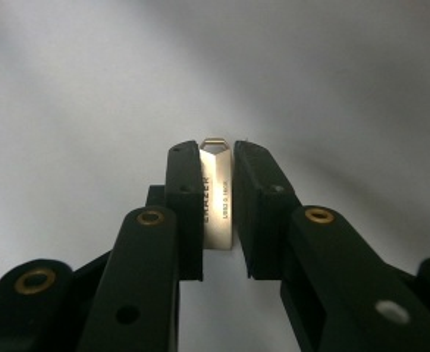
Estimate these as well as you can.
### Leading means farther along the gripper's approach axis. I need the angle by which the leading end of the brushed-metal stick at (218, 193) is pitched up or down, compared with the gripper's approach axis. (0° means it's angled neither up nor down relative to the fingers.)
67 degrees up

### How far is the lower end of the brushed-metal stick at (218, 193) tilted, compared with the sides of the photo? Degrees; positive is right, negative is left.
2

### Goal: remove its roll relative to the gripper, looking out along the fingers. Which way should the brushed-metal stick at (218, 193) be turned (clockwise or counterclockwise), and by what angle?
Turn it 2 degrees clockwise

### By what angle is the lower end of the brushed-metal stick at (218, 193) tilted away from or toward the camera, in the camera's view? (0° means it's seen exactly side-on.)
3 degrees toward

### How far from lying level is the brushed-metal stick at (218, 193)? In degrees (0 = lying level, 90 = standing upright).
7 degrees

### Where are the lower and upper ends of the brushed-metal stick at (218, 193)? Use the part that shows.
(220, 250) and (215, 138)

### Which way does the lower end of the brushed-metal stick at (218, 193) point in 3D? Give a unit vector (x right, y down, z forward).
x=0.04, y=0.99, z=-0.10

